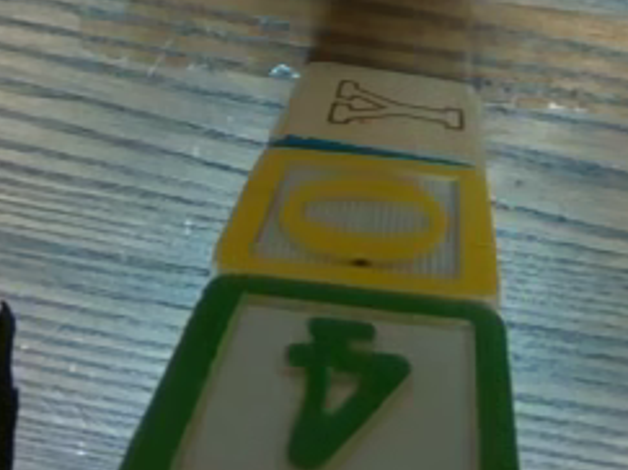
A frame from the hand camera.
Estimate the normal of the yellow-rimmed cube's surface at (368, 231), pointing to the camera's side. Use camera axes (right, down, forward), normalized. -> x=0.07, y=-0.84, z=-0.54
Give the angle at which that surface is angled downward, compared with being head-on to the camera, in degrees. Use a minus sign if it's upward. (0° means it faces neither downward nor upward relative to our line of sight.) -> -58
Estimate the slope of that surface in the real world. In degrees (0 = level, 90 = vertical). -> 88°
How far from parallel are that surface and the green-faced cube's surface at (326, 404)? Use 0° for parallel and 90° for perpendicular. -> 1°
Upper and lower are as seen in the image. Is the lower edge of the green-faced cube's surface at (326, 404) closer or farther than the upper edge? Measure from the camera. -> closer
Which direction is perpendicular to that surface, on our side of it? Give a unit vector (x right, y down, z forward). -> x=0.07, y=-0.83, z=-0.55
